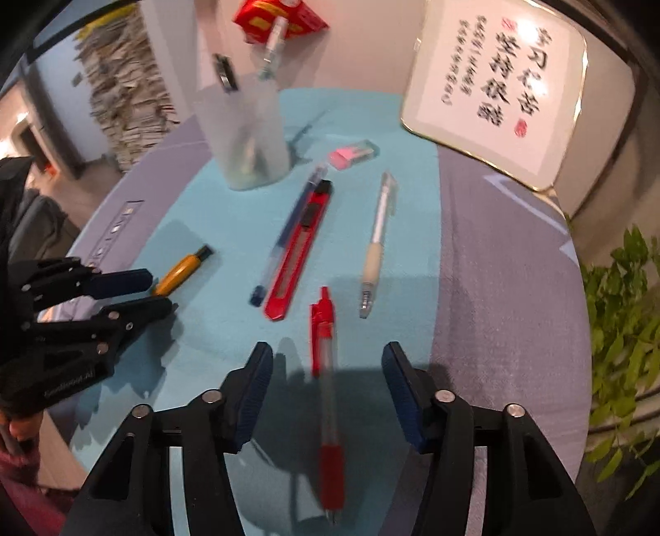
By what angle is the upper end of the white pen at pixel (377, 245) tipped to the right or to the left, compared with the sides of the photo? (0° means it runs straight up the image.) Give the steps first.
Ends: upper (391, 172); lower (360, 317)
Result: 12° right
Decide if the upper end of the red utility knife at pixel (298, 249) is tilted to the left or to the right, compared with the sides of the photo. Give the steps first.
Ends: upper (327, 180); lower (272, 320)
Result: right
